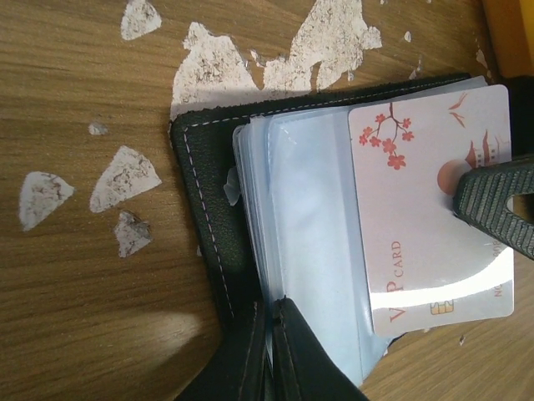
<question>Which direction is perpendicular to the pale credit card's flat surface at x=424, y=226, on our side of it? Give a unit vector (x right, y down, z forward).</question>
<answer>(0.06, 0.13, -0.99)</answer>
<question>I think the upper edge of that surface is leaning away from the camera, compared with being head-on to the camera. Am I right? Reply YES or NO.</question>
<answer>NO</answer>
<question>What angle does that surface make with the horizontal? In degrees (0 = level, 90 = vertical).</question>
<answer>31°.</answer>
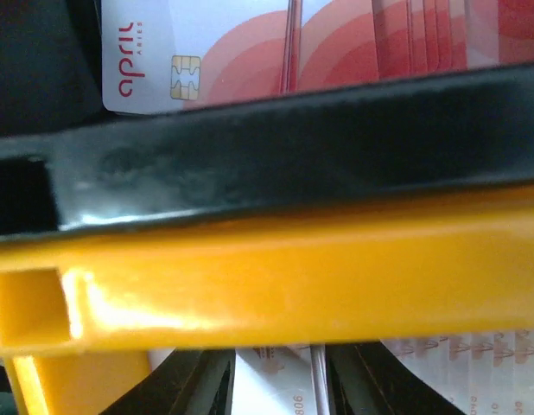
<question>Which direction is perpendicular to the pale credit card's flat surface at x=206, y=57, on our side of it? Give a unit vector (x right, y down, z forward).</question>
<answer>(-0.13, 0.17, -0.98)</answer>
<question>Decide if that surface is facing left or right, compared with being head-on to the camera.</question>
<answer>Left.</answer>
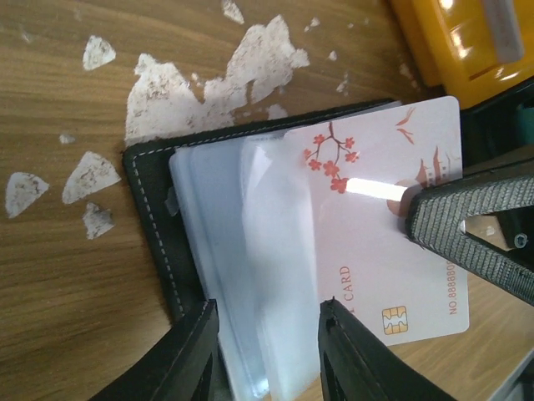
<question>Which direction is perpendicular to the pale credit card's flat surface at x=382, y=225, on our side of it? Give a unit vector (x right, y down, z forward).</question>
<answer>(-0.03, 0.27, -0.96)</answer>
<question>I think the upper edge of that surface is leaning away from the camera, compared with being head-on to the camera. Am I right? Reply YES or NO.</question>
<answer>NO</answer>
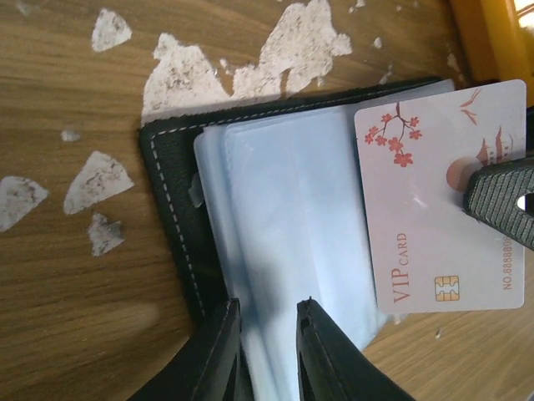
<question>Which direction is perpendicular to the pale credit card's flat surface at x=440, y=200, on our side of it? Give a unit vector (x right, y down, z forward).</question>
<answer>(-0.20, 0.28, -0.94)</answer>
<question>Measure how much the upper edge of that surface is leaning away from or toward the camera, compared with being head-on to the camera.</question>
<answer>17° toward.</answer>
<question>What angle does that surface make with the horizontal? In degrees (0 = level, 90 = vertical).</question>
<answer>49°.</answer>
